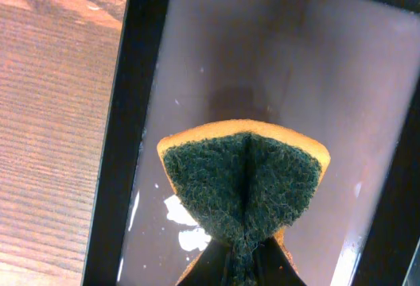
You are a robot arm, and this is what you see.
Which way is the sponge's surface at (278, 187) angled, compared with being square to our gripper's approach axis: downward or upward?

Upward

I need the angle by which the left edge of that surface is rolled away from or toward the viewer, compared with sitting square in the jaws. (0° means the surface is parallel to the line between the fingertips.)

3 degrees away from the viewer

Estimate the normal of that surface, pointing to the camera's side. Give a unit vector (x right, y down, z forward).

(-0.17, -0.14, -0.98)

